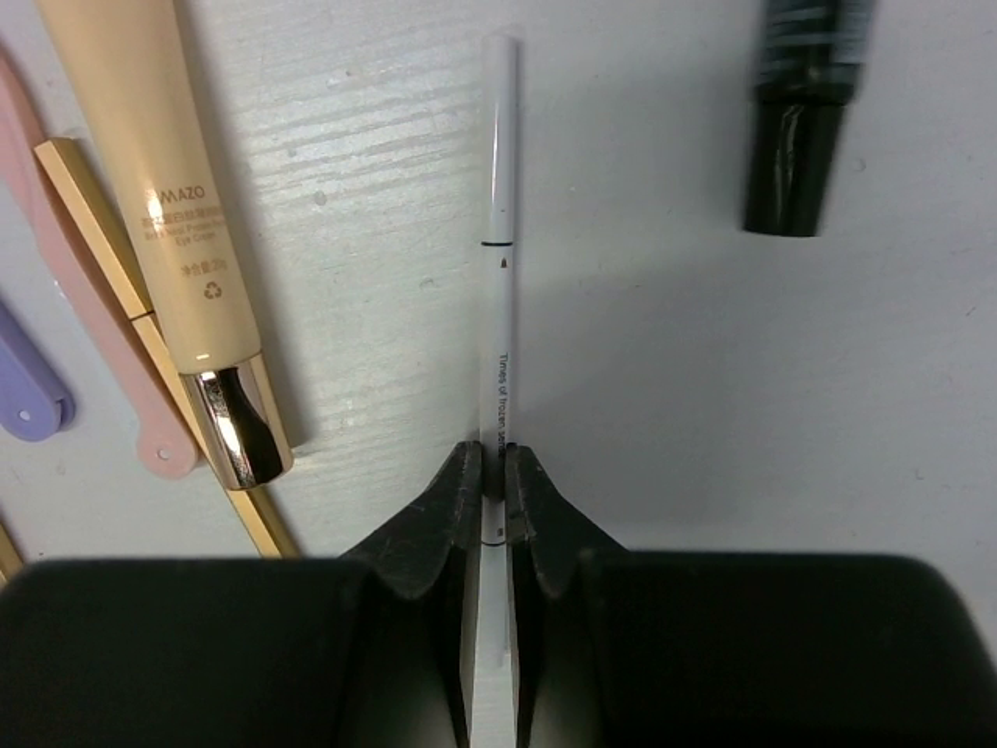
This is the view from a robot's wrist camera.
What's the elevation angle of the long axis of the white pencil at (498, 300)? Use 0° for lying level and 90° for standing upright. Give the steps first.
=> Ends: upper (505, 35); lower (492, 544)
Axis, lower to upper (right, down, forward): [0.02, -0.95, -0.30]
Up: [-0.03, 0.32, -0.95]
Result: 1 degree
